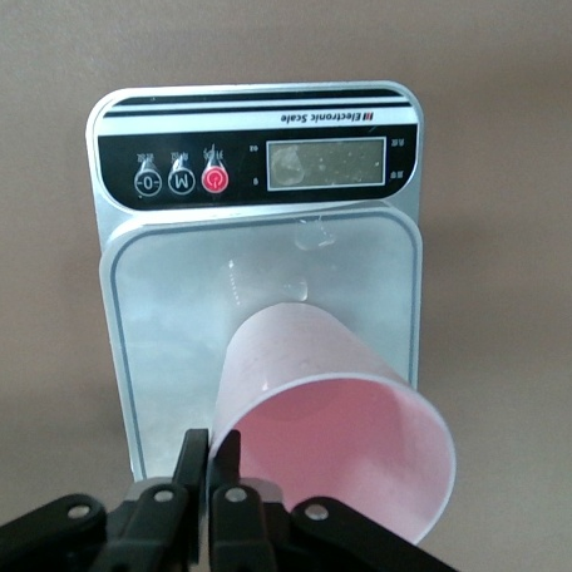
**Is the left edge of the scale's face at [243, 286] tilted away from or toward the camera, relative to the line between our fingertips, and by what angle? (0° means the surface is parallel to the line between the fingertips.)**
toward by 5°

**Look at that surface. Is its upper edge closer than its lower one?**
yes

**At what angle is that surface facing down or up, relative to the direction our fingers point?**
down by 10°

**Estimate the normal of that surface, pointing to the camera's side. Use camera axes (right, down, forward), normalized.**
(0.17, 0.27, -0.95)

